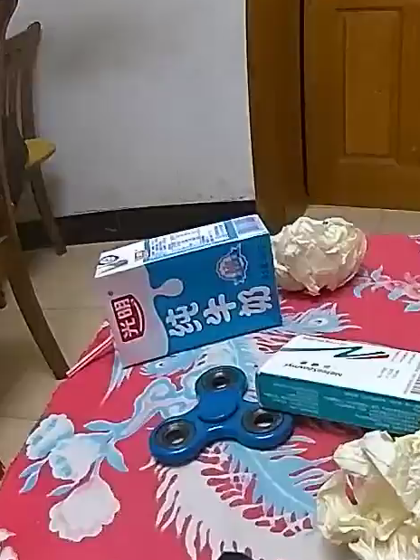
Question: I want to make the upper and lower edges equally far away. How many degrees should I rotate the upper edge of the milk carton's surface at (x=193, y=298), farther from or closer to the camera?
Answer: Turn it farther from the camera by 26 deg.

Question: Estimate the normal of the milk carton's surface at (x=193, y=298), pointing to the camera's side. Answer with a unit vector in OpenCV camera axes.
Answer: x=0.12, y=0.40, z=-0.91

